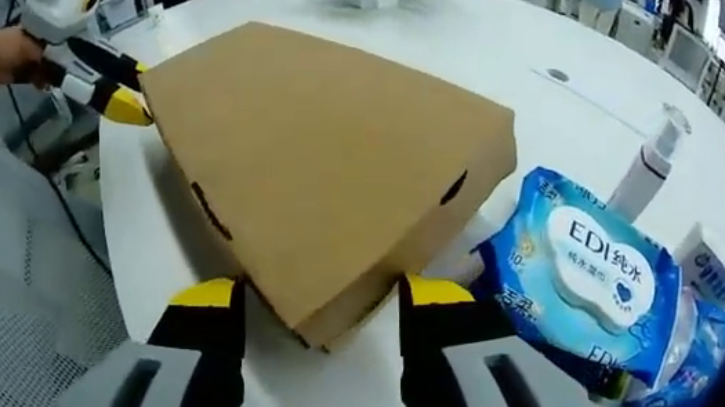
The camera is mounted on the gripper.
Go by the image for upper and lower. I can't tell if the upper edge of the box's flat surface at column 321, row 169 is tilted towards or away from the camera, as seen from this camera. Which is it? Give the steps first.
Normal (right, down, forward): (-0.02, -0.59, -0.81)
Result: Away.
